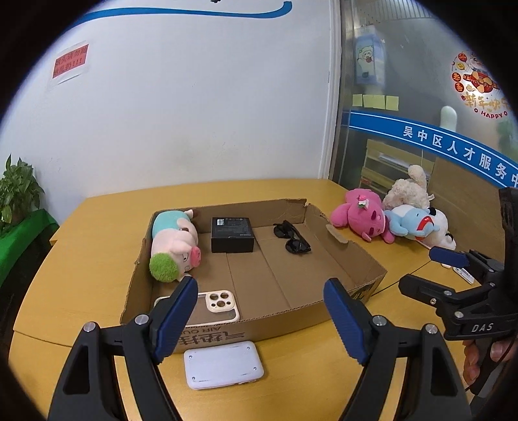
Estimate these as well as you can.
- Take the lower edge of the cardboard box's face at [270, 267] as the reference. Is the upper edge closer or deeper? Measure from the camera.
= Deeper
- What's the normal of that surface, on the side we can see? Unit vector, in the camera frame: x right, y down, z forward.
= [0.07, -0.89, -0.45]
